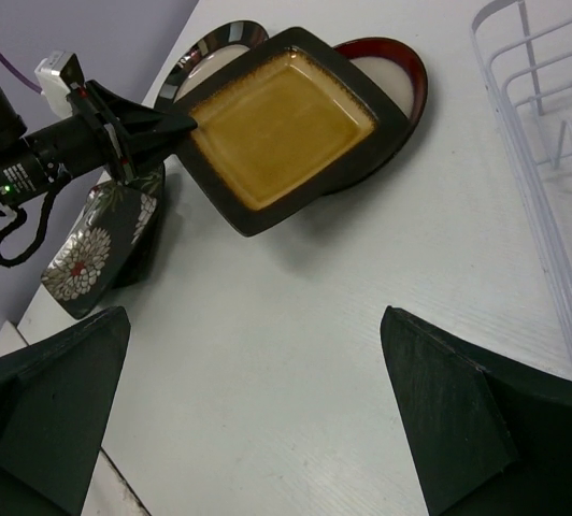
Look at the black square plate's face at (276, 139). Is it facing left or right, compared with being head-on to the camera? Left.
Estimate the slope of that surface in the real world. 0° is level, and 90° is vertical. 24 degrees.
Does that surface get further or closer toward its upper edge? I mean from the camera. Further.
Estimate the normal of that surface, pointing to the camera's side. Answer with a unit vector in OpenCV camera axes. (-0.12, -0.42, -0.90)
